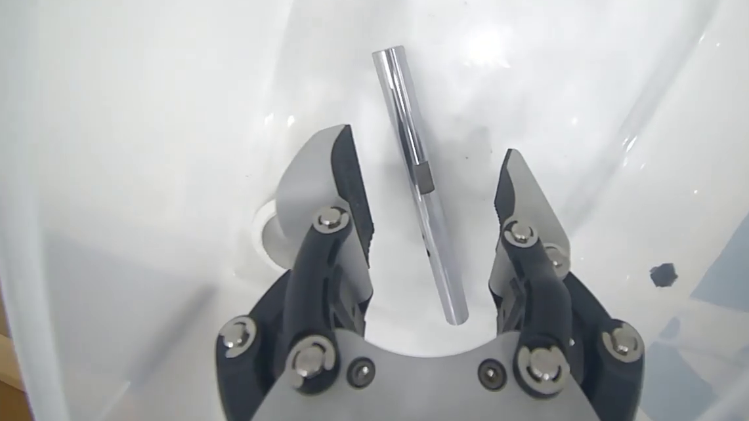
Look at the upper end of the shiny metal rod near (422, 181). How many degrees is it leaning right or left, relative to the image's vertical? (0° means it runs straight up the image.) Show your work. Ends: upper (386, 49); lower (460, 324)
Result: 15° left
